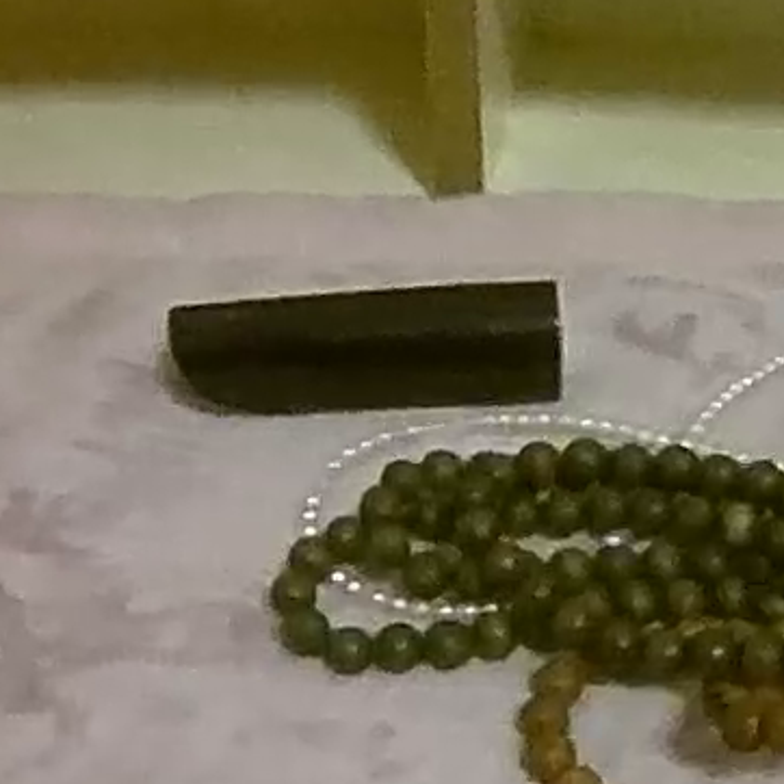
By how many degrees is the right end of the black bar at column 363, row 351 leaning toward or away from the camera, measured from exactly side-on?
Toward by 5°.

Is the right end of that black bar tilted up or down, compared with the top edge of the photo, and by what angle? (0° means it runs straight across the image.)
Up by 3°.

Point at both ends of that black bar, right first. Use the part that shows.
column 562, row 340 and column 165, row 364

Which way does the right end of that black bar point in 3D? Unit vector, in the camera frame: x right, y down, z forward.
[1.00, -0.06, -0.08]

